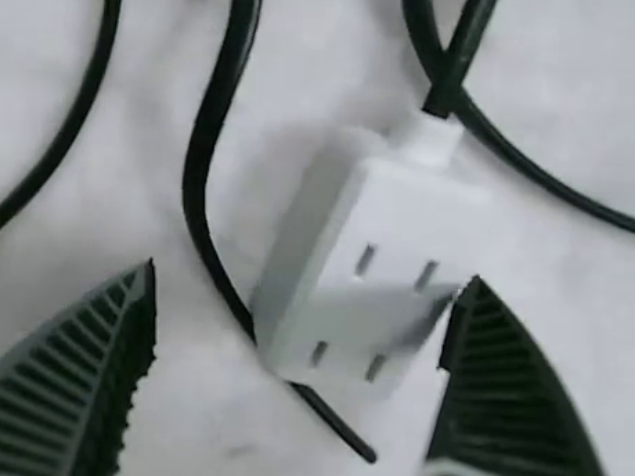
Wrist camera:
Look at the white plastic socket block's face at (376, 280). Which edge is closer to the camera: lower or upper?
Upper
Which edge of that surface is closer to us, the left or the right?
Left
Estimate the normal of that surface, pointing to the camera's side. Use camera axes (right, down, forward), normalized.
(0.24, 0.54, -0.81)
